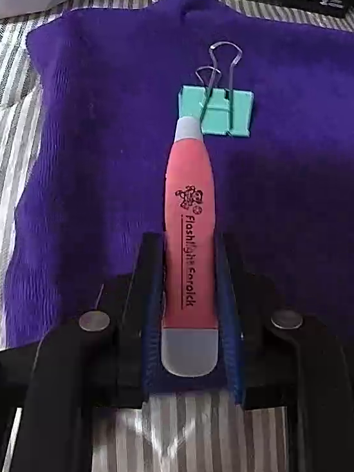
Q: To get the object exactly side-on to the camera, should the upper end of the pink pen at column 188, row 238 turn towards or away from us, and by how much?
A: turn it towards us by 20°
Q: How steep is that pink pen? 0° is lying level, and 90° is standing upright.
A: 2°
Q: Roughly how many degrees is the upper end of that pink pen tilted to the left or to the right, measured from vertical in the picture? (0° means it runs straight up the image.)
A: 0°
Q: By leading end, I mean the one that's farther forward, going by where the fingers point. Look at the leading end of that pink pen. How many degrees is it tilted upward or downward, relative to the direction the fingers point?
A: upward by 43°
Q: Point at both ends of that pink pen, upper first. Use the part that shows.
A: column 188, row 98 and column 188, row 377
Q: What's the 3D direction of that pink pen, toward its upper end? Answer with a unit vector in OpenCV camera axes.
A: x=0.01, y=-0.95, z=0.31
